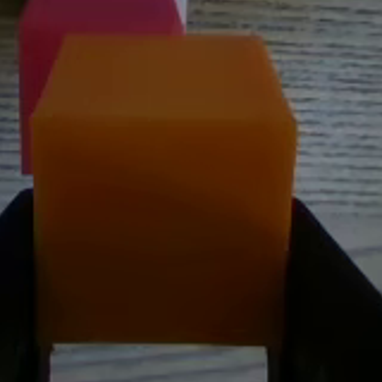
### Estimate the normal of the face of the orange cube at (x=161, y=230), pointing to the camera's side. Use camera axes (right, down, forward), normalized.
x=0.06, y=0.45, z=-0.89

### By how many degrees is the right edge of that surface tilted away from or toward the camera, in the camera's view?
Away by 1 degree

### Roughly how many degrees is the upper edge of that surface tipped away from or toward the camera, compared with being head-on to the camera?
Toward by 29 degrees

